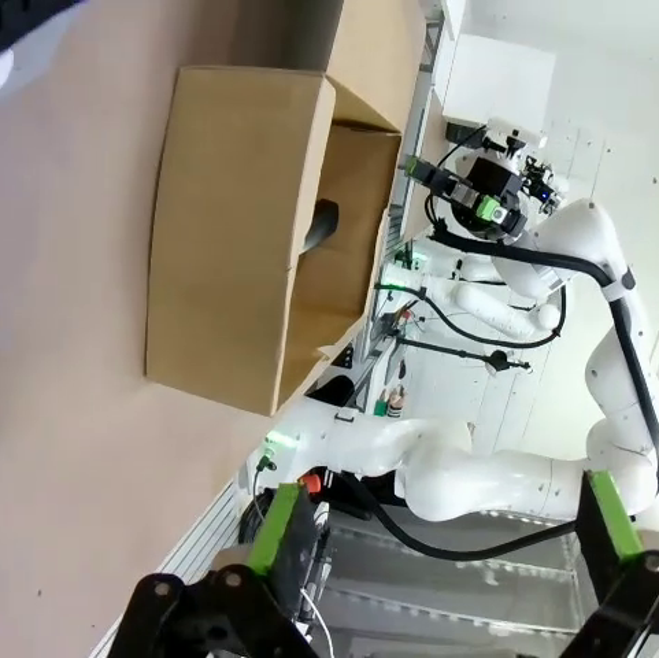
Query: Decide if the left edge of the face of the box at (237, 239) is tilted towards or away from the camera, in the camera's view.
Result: away
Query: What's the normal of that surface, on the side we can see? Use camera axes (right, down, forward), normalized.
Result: [-0.27, 0.27, -0.92]
